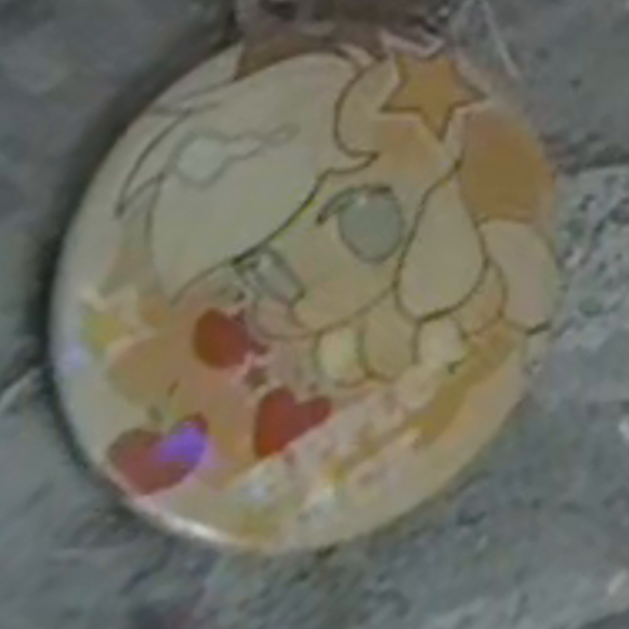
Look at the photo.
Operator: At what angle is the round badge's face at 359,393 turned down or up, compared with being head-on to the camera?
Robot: Up by 8 degrees
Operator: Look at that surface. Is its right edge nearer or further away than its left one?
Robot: Further away
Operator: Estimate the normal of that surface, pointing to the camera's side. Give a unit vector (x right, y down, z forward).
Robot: [0.61, -0.12, -0.78]
